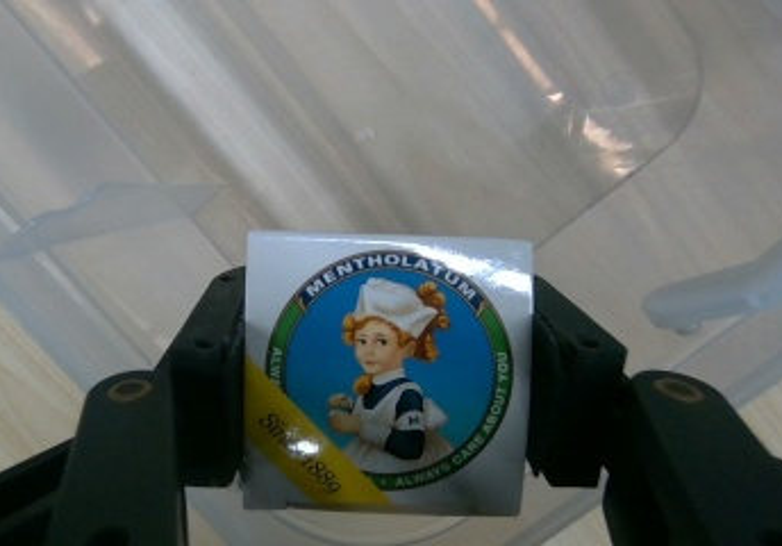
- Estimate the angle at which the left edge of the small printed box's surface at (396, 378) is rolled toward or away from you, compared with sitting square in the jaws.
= 1 degree toward me
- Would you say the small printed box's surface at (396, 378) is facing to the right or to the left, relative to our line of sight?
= to the right
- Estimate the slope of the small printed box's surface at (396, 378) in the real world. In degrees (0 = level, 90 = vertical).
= 14 degrees
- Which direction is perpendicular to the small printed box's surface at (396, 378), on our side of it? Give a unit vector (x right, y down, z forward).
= [0.14, -0.08, -0.99]
